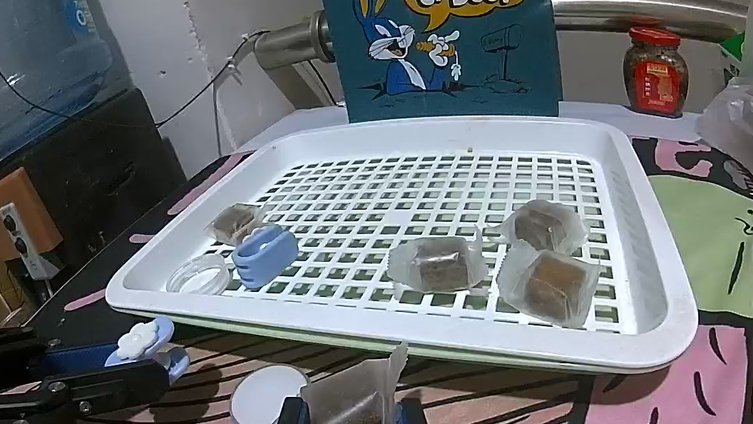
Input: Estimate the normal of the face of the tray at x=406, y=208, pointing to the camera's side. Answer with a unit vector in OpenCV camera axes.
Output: [-0.19, -0.87, -0.46]
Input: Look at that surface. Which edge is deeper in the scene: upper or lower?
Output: Upper.
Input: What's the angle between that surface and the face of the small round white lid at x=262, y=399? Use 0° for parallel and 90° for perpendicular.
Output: 1 degree.
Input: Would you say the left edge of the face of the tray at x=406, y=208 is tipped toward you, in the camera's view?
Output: No.
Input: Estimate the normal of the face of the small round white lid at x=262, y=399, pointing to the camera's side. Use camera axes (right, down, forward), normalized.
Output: [-0.19, -0.86, -0.47]
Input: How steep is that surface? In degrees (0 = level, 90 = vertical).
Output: 0 degrees.
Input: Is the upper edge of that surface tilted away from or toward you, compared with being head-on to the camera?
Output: Away.
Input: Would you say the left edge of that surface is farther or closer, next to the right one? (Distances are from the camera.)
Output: Farther.
